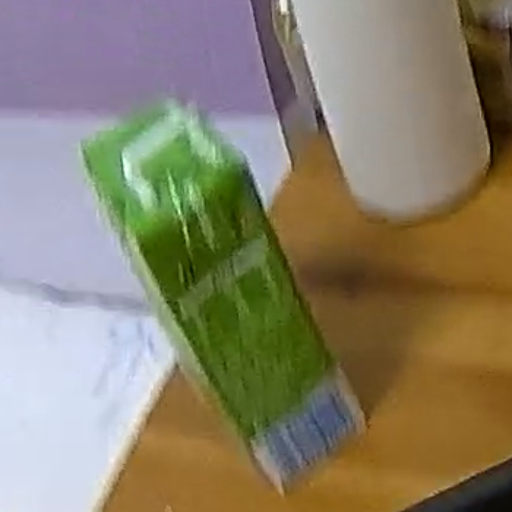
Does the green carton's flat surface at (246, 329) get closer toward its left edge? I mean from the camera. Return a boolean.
True

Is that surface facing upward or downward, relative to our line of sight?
Down.

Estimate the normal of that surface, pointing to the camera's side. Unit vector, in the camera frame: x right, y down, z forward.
x=0.39, y=0.41, z=-0.82

